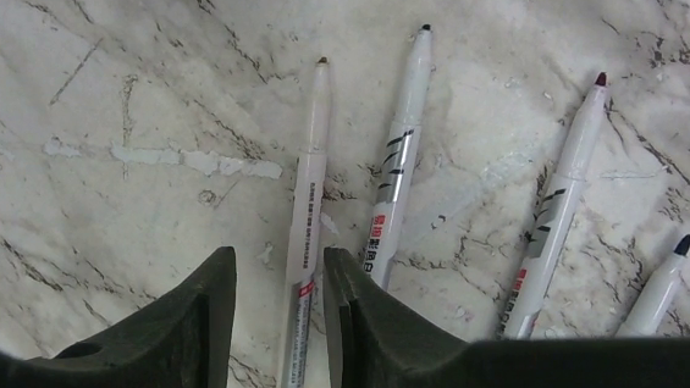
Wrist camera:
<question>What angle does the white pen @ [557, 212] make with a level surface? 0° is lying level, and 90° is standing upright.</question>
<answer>3 degrees</answer>
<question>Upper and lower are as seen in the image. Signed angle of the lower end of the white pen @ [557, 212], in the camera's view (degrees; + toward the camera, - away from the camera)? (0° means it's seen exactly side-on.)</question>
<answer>-7</answer>
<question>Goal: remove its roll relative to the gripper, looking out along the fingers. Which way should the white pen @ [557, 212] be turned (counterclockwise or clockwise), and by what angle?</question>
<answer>Turn it counterclockwise by 16 degrees</answer>
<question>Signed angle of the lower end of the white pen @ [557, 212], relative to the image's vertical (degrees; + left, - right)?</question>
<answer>19</answer>
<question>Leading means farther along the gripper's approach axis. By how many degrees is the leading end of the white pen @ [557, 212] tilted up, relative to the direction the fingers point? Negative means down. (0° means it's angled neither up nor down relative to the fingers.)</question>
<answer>52</answer>
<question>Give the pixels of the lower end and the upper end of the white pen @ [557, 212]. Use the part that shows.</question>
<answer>[512, 342] and [604, 73]</answer>
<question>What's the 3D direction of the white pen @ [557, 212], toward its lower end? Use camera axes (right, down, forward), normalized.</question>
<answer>x=-0.23, y=0.95, z=0.18</answer>
